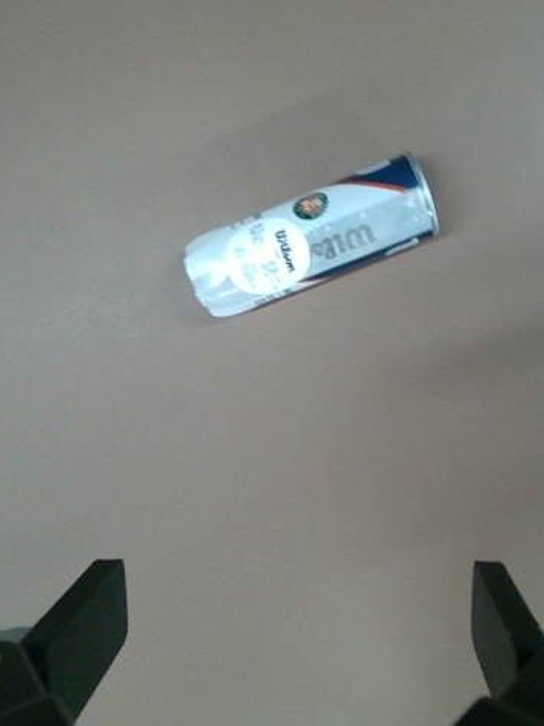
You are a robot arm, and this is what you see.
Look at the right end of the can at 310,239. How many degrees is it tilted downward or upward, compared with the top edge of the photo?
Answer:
23 degrees up
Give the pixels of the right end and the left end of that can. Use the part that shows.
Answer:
430,190 and 193,288
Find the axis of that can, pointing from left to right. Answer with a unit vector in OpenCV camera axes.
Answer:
[0.91, -0.37, -0.19]
